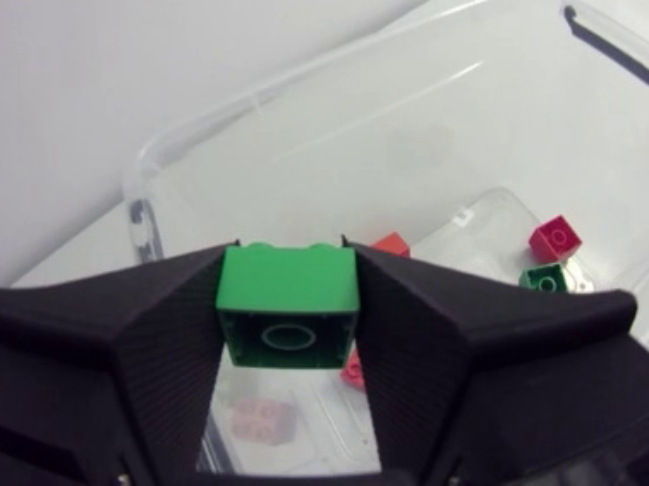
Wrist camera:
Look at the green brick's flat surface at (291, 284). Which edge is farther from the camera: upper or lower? the upper edge
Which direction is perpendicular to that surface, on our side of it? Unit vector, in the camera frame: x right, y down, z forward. x=0.02, y=-0.53, z=-0.85
